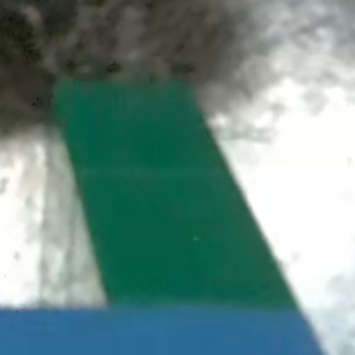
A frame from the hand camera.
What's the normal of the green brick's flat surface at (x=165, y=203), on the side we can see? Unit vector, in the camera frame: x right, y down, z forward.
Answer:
[0.06, -0.87, -0.49]
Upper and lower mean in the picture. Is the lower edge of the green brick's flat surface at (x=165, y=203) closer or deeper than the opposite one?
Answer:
Closer.
